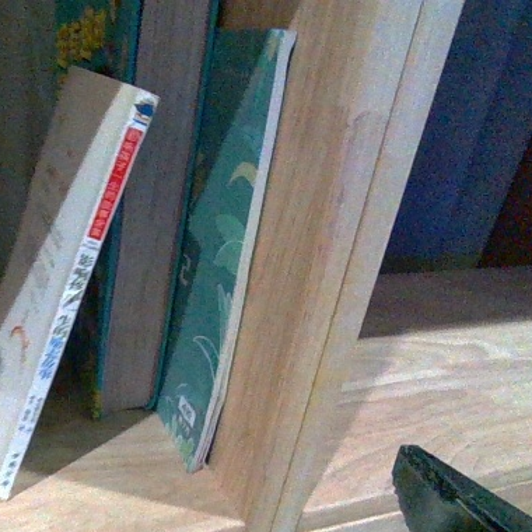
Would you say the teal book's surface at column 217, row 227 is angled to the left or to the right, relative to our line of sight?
to the left
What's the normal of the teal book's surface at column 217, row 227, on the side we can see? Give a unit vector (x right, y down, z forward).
(-0.84, 0.02, -0.55)
